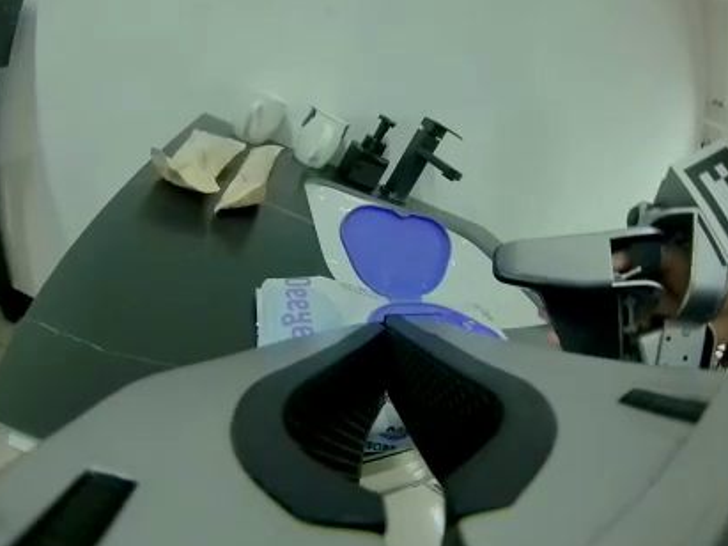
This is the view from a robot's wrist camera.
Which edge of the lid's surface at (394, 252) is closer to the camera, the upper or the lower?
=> lower
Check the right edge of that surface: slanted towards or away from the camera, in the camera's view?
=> away
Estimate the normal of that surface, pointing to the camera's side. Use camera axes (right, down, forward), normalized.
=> [0.45, -0.15, -0.88]
